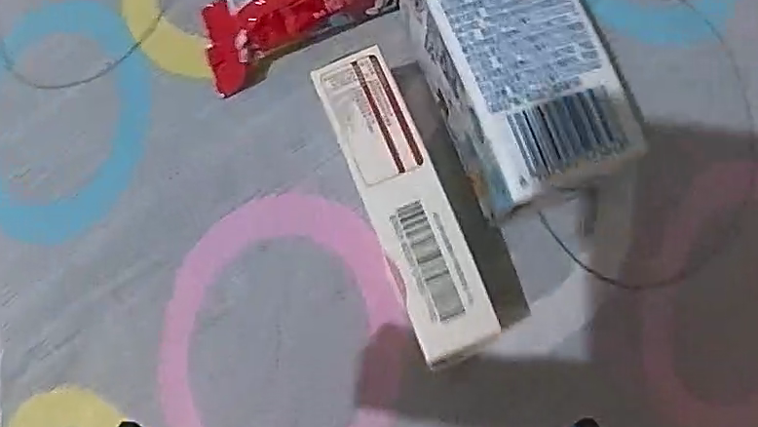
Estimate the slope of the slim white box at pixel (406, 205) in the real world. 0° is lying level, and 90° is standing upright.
2°.

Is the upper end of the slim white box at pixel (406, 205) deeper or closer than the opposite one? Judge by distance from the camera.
Deeper.

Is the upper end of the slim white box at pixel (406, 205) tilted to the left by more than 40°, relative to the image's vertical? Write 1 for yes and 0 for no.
0

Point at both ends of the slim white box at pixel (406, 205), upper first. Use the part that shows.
(343, 58) and (467, 354)

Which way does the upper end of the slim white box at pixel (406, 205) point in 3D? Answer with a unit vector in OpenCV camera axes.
(-0.37, -0.91, 0.19)

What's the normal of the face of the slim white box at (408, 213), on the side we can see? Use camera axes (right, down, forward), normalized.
(-0.12, -0.15, -0.98)

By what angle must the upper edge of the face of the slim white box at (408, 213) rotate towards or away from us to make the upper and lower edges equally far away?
Turn it 9° towards us.

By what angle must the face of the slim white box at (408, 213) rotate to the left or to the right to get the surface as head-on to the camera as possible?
Turn it 4° right.

